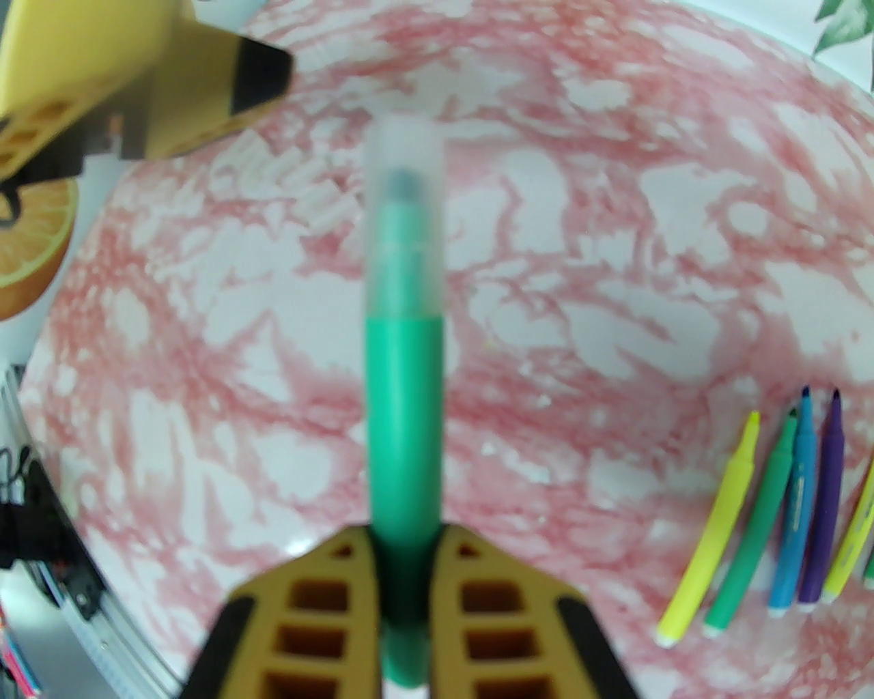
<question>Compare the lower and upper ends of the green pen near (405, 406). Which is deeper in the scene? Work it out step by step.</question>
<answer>Ends: upper (407, 114); lower (405, 687)
Axis, lower to upper (right, down, forward): [0.01, -0.99, -0.13]
Result: lower</answer>
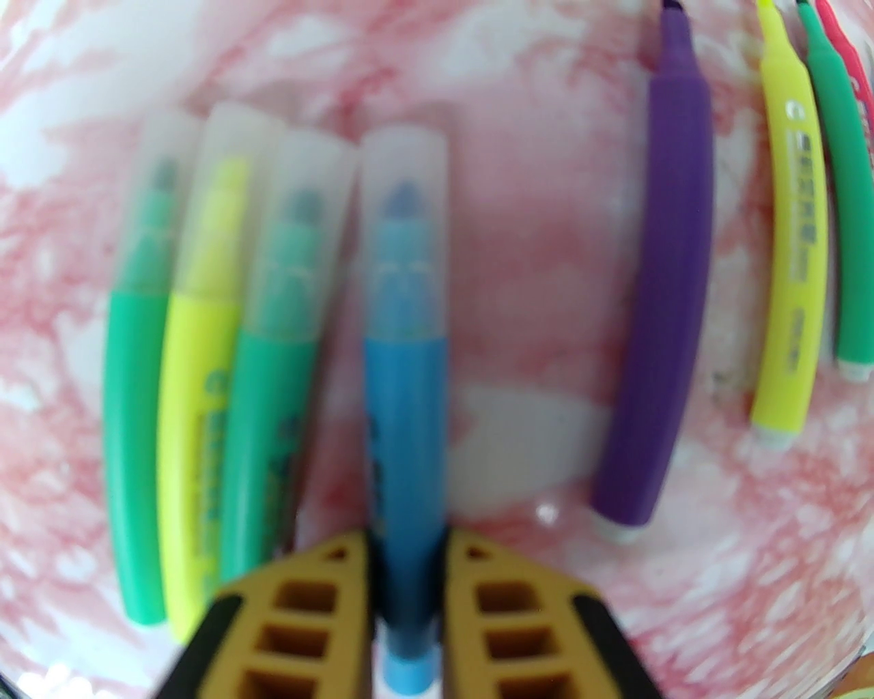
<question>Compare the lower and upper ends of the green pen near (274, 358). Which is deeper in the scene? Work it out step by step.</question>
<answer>Ends: upper (323, 132); lower (250, 584)
Axis, lower to upper (right, down, forward): [0.20, -0.98, -0.08]
Result: lower</answer>
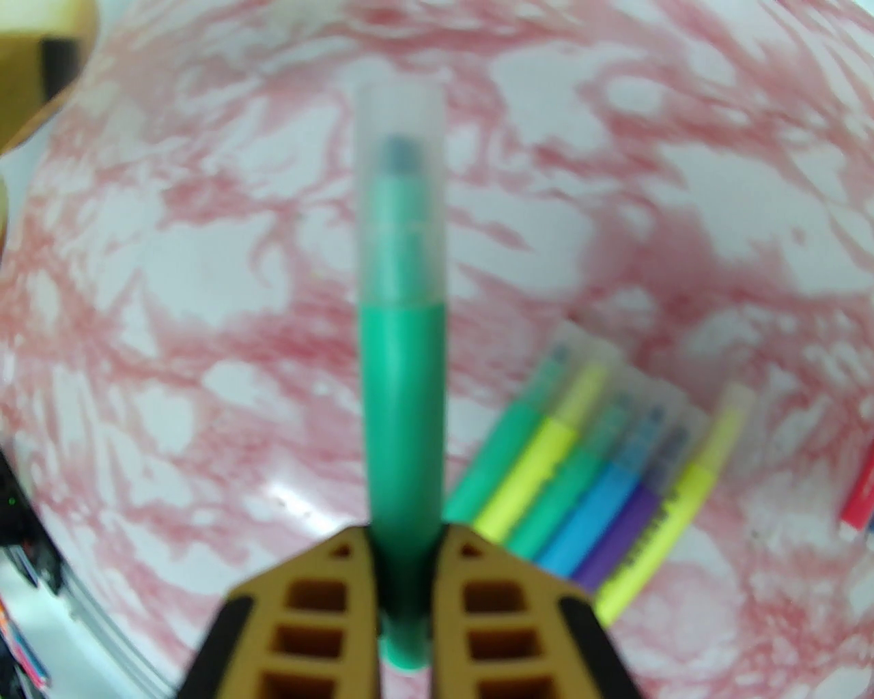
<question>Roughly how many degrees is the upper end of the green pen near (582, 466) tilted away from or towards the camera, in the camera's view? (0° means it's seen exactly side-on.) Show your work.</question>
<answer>Ends: upper (640, 372); lower (515, 554)
Axis, lower to upper (right, down, forward): [0.55, -0.83, -0.01]
Result: 3° towards</answer>
